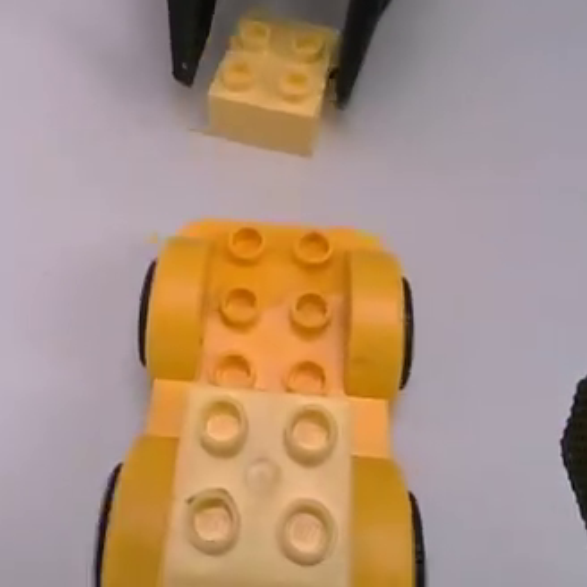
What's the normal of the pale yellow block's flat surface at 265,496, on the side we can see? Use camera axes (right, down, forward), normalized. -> (0.01, -0.45, -0.89)
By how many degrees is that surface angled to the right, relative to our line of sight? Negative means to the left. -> -1
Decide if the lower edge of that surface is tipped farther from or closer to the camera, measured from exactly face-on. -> Closer to the camera.
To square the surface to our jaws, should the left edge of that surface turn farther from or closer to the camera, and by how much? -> Turn it 4 degrees closer to the camera.
